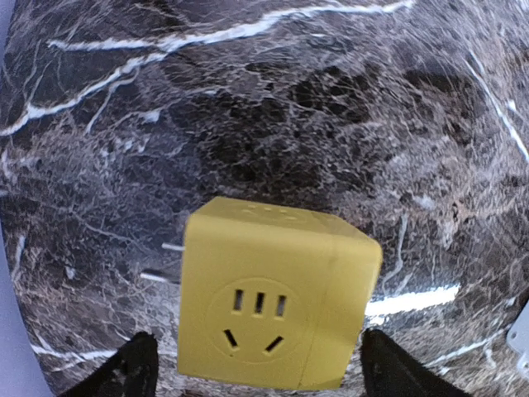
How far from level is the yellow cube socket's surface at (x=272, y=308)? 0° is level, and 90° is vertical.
2°
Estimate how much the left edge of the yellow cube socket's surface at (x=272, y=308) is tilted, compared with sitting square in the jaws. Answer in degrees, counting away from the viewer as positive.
0
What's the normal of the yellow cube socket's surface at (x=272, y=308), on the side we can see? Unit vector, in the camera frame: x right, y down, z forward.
[0.02, 0.06, -1.00]
